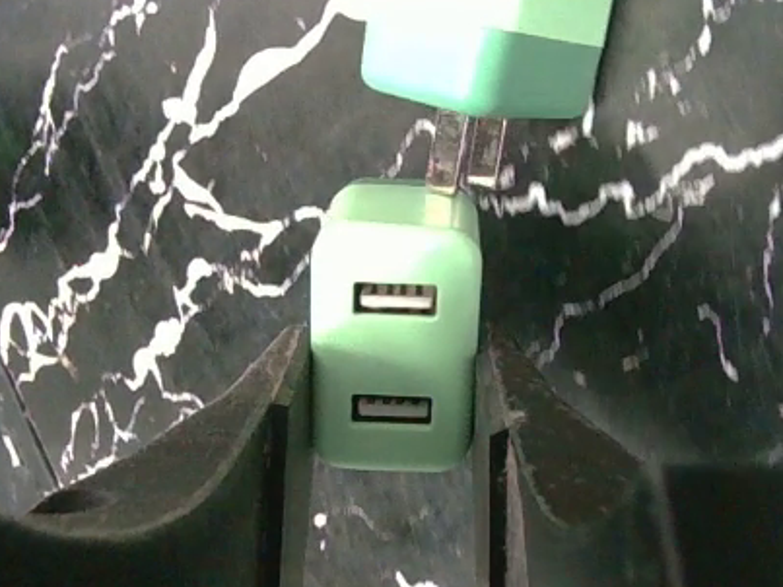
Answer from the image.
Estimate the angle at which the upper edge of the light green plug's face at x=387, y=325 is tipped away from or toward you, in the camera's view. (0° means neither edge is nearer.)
toward by 13°

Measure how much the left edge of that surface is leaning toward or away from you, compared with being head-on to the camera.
away by 7°

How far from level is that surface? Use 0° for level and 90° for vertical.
31°

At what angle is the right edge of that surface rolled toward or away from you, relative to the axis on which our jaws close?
toward by 4°

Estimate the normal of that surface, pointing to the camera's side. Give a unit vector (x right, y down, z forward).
x=-0.12, y=0.19, z=-0.98

